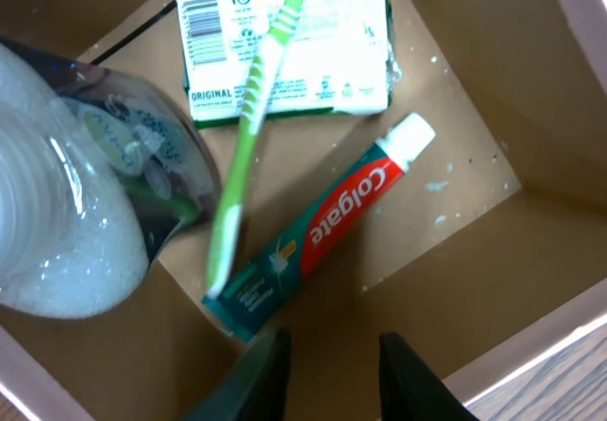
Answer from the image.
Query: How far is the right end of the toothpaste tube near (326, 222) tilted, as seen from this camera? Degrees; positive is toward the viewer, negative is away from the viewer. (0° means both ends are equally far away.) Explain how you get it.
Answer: Ends: right (426, 122); left (224, 324)
Axis, left to right (right, down, forward): (0.69, -0.70, -0.20)
Result: 12
